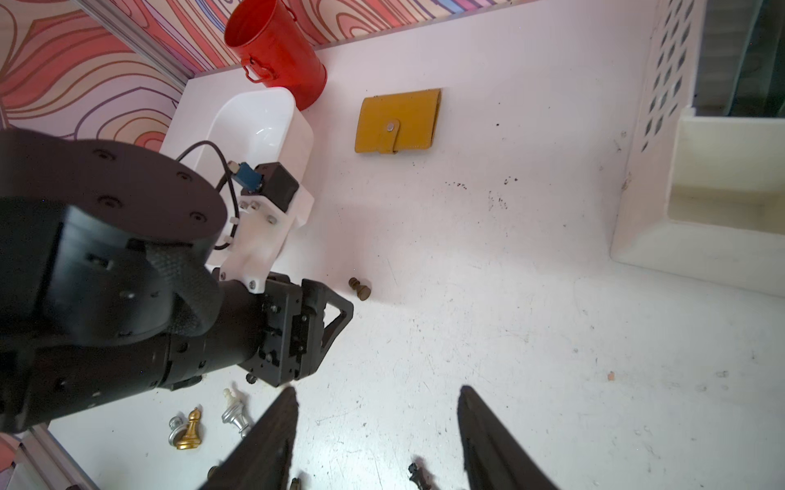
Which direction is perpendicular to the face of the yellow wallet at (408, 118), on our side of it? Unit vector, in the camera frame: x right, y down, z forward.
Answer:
[-0.37, -0.24, -0.90]
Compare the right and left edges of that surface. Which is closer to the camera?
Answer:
the right edge
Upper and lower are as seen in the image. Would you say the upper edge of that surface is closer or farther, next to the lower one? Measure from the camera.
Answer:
farther
